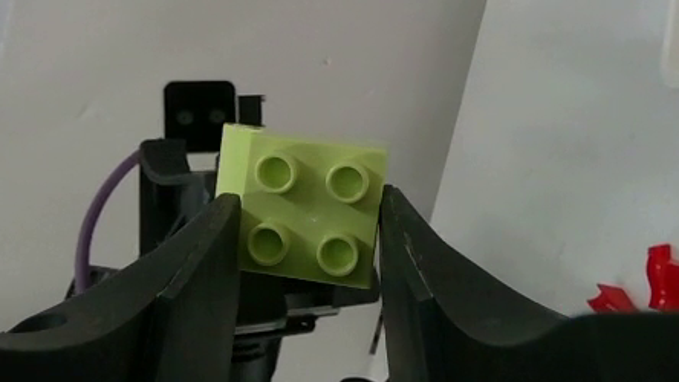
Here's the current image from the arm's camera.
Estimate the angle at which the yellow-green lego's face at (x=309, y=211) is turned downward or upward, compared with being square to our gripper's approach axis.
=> Up by 44 deg
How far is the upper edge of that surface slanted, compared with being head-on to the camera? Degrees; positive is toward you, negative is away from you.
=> 14
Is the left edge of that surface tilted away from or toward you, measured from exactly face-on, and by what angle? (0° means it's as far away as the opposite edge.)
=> Away by 4 deg
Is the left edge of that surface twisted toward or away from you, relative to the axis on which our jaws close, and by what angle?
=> Away by 1 deg
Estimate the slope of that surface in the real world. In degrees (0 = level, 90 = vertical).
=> 81 deg
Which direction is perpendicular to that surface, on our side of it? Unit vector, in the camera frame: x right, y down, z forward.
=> (-0.01, 0.21, -0.98)
